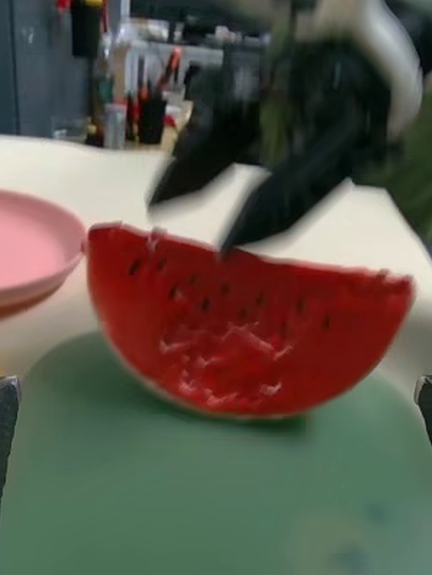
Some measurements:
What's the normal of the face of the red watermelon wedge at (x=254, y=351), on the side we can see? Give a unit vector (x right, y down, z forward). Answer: x=-0.09, y=0.10, z=-0.99
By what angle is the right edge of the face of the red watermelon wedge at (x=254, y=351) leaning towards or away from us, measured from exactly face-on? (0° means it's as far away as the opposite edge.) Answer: 2 degrees towards.
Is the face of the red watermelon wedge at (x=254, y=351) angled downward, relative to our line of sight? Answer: Yes.
